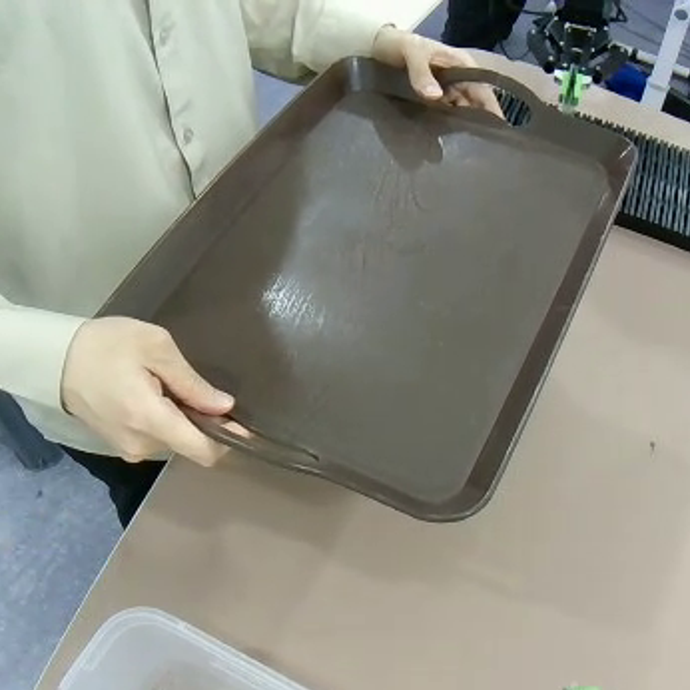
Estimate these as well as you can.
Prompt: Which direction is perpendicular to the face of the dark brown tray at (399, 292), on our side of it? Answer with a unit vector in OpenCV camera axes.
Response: [-0.07, -0.56, -0.82]

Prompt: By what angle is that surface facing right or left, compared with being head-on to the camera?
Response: 0 degrees

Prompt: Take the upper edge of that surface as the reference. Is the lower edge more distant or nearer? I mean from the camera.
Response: nearer

